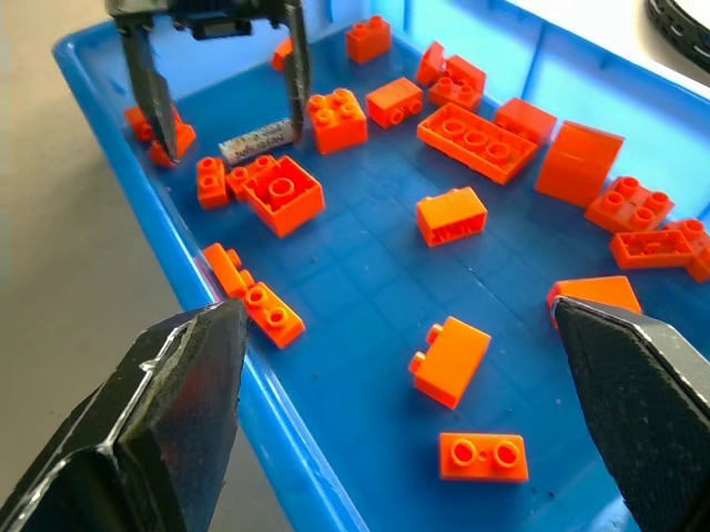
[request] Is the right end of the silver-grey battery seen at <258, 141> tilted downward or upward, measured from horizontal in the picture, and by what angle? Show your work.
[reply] Ends: right <293, 128>; left <222, 155>
Result: up by 20 degrees
